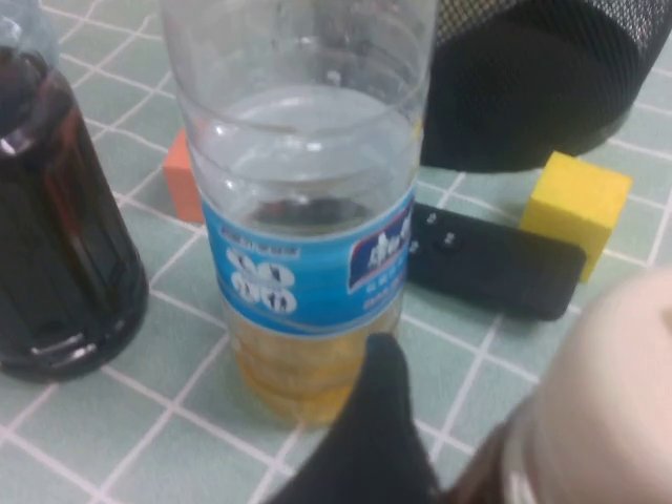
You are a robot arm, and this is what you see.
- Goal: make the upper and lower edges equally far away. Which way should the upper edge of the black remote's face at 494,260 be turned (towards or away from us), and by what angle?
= Turn it 41° towards us
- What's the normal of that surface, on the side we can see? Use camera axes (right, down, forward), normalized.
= [-0.14, -0.66, -0.74]
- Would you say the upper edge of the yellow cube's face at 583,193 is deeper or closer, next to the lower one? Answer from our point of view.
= Deeper
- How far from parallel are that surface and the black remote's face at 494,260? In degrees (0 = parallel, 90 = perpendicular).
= 8°
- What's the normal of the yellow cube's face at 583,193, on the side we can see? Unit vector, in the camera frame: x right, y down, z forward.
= [0.00, -0.66, -0.75]
